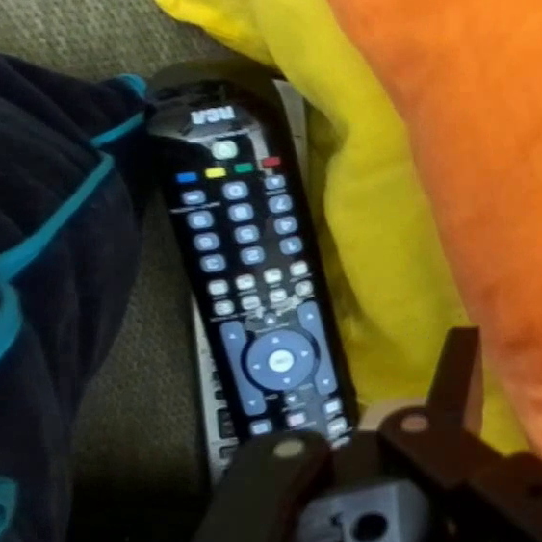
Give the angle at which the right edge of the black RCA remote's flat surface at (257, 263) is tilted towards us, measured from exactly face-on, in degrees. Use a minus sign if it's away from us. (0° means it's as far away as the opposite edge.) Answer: 2
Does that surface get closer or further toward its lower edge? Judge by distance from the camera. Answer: further
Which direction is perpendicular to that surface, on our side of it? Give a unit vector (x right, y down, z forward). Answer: [-0.01, 0.21, -0.98]
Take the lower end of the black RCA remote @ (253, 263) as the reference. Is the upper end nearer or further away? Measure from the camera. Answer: nearer
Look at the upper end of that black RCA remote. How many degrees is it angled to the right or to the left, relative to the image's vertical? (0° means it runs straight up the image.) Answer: left by 15 degrees
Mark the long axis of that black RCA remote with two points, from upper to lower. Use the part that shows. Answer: (199, 61) and (304, 456)
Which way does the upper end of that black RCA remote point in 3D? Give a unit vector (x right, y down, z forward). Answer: [-0.23, -0.95, -0.18]
